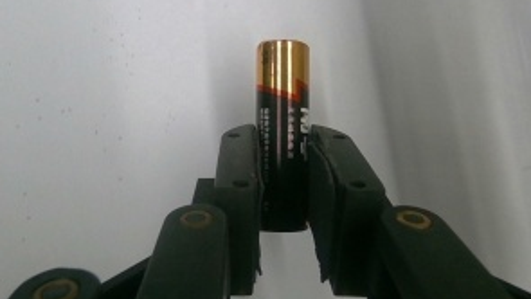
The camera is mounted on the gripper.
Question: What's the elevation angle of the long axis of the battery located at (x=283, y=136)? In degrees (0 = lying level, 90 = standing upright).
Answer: 12°

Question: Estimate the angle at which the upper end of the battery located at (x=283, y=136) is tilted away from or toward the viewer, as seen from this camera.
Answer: 10° toward

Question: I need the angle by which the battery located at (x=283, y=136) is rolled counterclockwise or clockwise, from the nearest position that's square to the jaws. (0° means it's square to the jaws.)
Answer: 2° CCW

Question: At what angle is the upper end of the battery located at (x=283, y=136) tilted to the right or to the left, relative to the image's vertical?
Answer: 1° left

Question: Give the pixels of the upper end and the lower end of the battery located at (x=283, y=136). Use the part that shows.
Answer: (x=282, y=40) and (x=284, y=231)

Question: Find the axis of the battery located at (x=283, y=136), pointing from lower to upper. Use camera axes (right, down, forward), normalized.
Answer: x=-0.02, y=-0.98, z=-0.20

